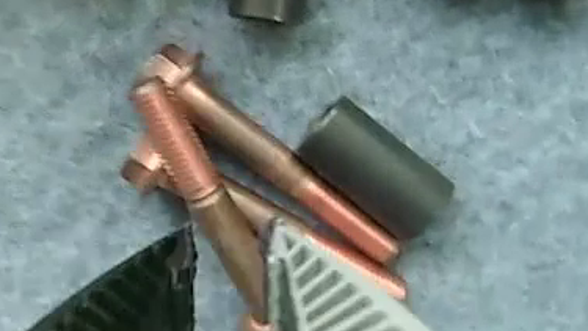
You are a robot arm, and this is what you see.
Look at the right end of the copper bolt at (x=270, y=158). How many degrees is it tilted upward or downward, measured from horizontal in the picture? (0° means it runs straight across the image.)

downward by 39 degrees

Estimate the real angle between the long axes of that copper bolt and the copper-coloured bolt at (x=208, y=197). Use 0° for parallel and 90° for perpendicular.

26 degrees

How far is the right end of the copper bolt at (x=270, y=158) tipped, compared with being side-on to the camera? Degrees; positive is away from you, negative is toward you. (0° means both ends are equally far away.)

8

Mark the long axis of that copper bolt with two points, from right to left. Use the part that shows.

(x=394, y=258) and (x=150, y=60)

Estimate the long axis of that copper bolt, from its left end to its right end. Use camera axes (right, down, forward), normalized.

(0.76, 0.62, 0.16)

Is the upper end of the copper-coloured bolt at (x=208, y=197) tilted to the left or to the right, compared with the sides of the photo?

to the left

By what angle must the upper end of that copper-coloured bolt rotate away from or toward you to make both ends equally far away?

turn it away from me by 21 degrees

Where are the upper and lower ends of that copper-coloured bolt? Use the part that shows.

(x=143, y=81) and (x=275, y=316)

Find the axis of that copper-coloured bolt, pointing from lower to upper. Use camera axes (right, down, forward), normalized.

(-0.42, -0.83, -0.37)

